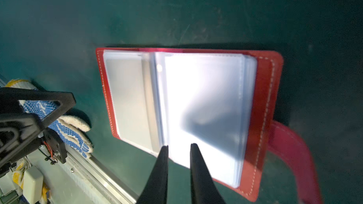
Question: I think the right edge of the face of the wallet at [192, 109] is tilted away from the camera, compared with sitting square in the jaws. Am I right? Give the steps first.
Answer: Normal (right, down, forward): x=-0.41, y=0.41, z=-0.81
Line between the fingertips: x=1.00, y=0.00, z=0.06
Result: no

